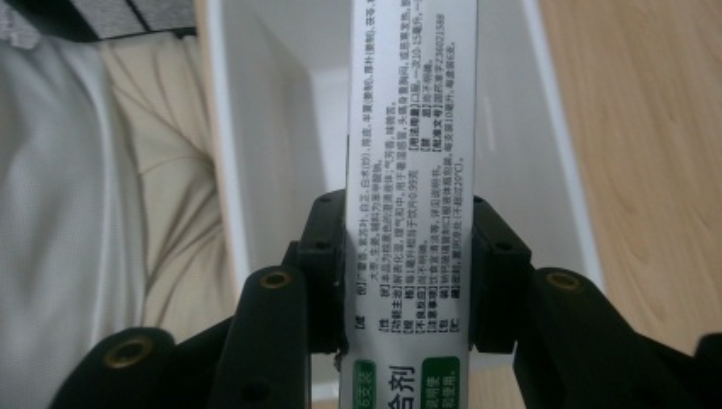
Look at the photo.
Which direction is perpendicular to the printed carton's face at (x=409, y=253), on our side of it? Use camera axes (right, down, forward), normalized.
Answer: (-0.02, -0.03, -1.00)
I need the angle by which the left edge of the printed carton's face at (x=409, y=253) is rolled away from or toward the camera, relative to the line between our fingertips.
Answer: 2 degrees away.
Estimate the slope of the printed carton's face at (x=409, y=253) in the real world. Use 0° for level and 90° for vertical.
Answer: 6 degrees.
